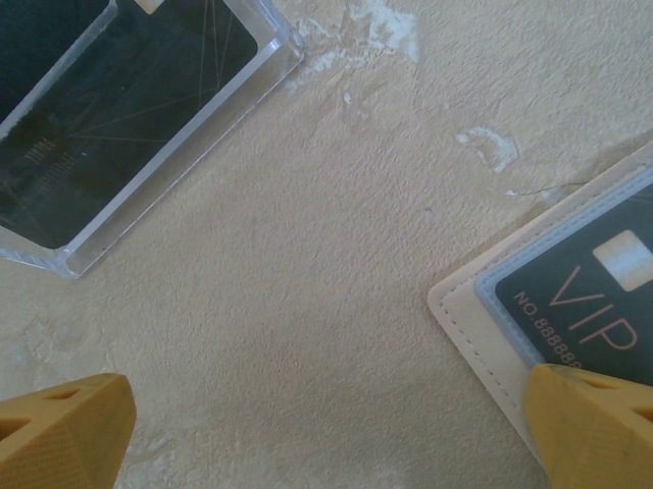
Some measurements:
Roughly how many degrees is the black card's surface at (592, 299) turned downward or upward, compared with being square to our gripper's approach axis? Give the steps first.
Normal (right, down, forward): x=-0.26, y=-0.10, z=-0.96
Fingers: x=0.00, y=-0.44, z=0.90
Result: 32° up
